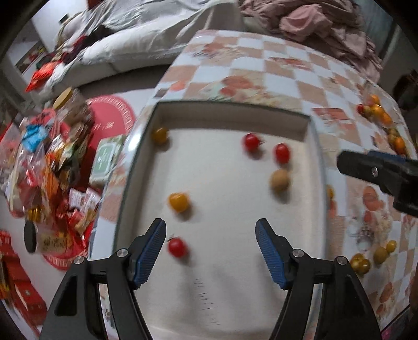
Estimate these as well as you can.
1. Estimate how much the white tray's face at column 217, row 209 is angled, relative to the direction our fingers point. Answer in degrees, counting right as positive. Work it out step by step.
Normal (right, down, forward): [-0.07, -0.40, -0.91]
Fingers: [0.00, -0.21, 0.98]
Result: -5
